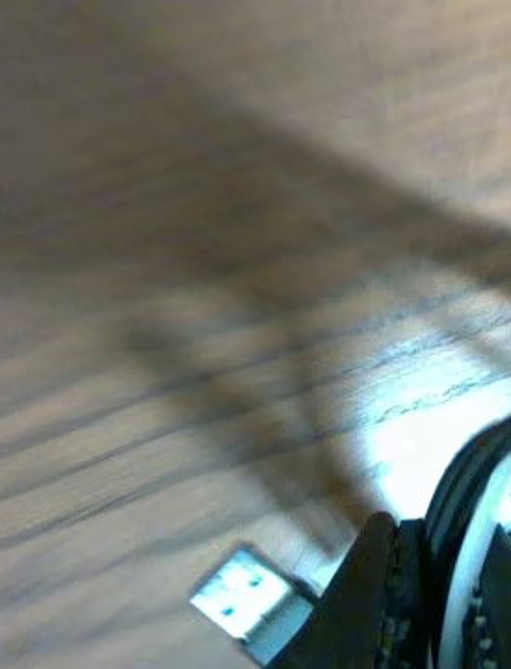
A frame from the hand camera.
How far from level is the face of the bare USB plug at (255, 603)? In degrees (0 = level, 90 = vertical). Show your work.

Normal (right, down, forward): x=-0.03, y=0.20, z=-0.98
Up: x=-0.03, y=0.20, z=-0.98
Result: 0°.

